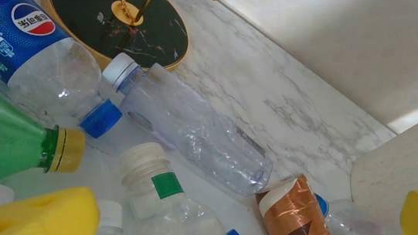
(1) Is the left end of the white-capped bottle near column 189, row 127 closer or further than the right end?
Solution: Closer.
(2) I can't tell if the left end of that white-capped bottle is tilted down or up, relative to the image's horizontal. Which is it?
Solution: Up.
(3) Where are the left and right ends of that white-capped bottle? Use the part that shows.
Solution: column 110, row 62 and column 263, row 187
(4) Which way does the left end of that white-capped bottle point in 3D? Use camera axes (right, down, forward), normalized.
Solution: [-0.75, -0.64, -0.18]
